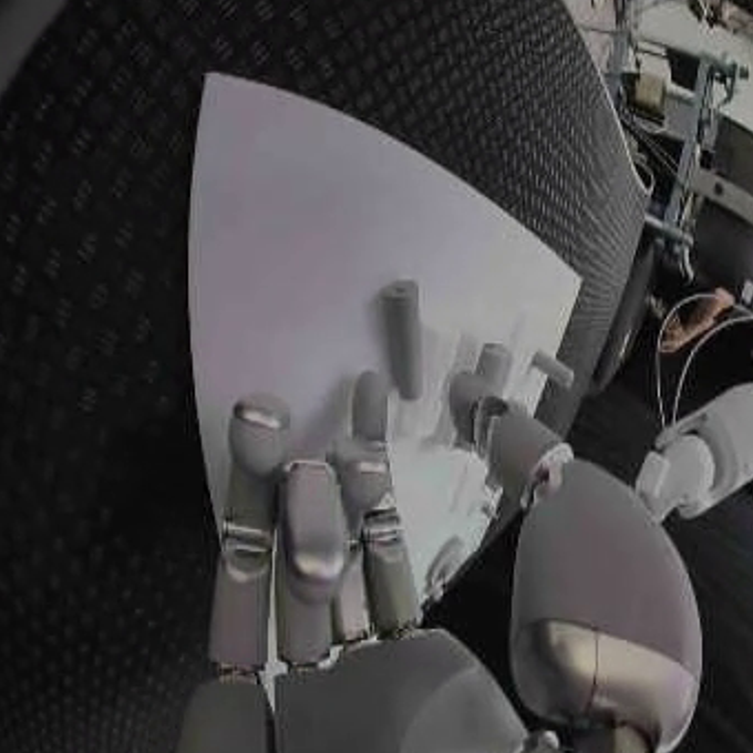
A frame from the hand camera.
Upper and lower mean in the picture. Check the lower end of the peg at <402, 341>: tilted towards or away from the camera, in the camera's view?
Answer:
away
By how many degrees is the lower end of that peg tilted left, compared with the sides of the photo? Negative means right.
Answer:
-7
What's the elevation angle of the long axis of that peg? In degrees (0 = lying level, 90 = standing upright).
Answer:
1 degree
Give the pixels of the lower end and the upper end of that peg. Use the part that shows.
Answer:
<409, 400> and <395, 280>
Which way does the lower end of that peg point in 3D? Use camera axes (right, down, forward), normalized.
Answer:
x=0.18, y=0.79, z=0.59
